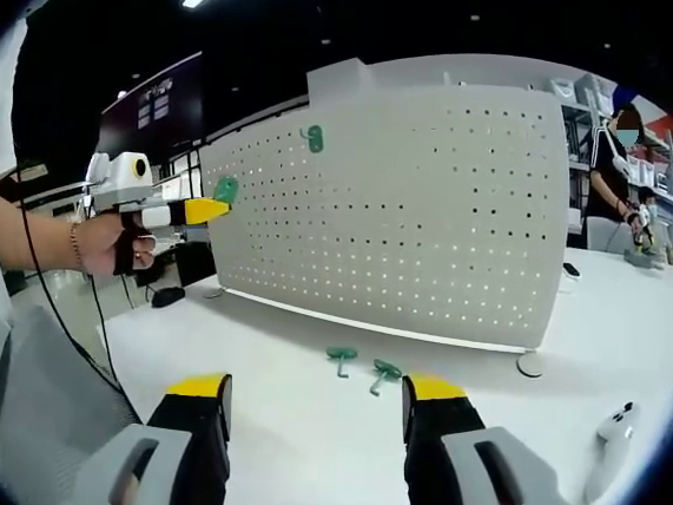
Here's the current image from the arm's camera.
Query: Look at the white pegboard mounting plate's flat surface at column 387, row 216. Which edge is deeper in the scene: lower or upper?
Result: lower
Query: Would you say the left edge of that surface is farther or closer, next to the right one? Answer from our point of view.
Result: farther
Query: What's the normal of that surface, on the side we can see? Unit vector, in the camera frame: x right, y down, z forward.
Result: (-0.48, 0.26, -0.84)
